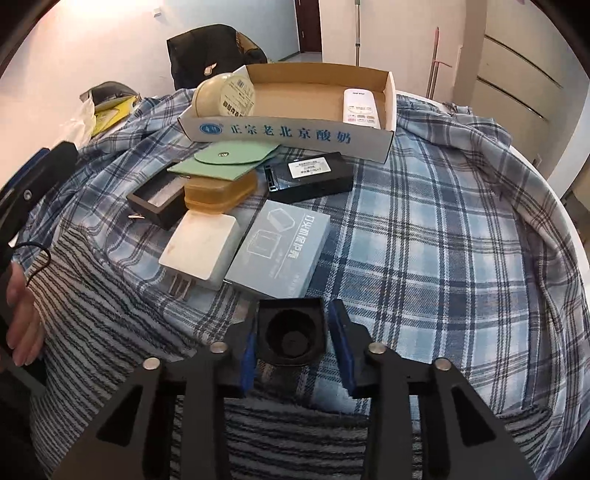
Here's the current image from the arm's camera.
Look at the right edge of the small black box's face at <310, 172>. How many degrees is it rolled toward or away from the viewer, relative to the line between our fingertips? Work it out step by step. Normal (right, down, forward): [-0.08, -0.51, -0.85]
Line between the fingertips: [1.00, 0.00, 0.01]
Result: Toward the viewer by 5°.
